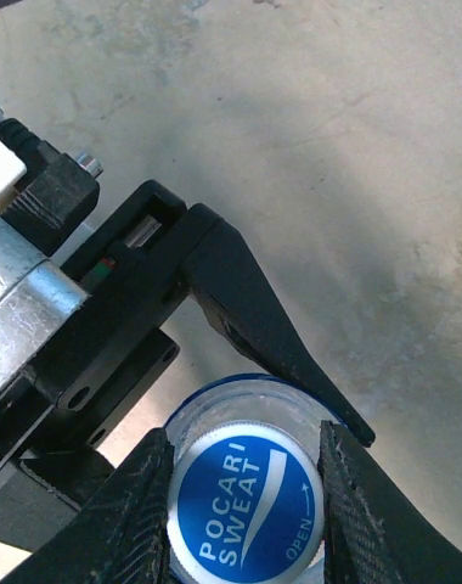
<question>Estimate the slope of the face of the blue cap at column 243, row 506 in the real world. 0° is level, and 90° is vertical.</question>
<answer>7°.</answer>
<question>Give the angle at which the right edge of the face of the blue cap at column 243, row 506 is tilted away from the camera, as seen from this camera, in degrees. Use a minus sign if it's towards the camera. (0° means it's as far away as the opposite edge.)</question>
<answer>0</answer>
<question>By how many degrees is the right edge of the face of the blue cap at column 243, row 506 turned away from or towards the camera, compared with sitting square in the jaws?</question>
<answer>Away by 1°.</answer>
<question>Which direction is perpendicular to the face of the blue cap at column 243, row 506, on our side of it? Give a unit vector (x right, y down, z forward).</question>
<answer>x=-0.02, y=-0.29, z=-0.96</answer>
